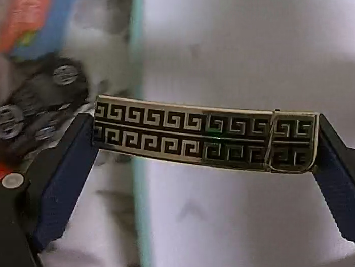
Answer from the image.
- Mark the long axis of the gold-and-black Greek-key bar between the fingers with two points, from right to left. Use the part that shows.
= (317,145) and (93,119)
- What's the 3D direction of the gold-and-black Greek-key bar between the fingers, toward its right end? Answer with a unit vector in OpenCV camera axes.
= [0.96, 0.13, -0.24]
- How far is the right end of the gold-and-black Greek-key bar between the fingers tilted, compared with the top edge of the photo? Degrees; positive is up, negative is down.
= -7
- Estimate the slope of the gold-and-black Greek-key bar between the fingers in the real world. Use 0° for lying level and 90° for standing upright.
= 17°
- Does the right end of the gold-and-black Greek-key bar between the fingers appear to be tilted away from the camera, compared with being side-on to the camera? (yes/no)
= no
